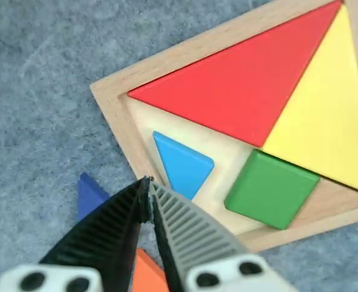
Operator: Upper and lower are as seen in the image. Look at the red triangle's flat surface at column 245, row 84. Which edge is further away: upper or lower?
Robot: Lower.
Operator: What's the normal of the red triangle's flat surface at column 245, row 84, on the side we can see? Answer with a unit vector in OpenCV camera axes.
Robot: [0.02, 0.35, -0.94]
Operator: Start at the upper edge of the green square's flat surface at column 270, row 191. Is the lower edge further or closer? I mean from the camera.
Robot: Further.
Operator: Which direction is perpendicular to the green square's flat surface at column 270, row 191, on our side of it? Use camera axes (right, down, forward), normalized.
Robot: [0.01, 0.36, -0.93]
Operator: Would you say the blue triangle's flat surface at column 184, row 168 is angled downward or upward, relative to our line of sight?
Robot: Down.
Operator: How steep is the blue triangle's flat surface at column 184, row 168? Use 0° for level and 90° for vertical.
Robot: 1 deg.
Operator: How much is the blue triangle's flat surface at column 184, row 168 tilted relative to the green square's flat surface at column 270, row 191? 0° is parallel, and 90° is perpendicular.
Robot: 1 deg.
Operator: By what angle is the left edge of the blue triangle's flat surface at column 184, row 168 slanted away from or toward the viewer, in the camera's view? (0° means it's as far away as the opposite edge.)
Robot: 1 deg toward.
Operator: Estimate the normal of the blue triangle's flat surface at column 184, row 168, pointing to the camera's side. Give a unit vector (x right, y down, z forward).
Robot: [0.00, 0.38, -0.92]
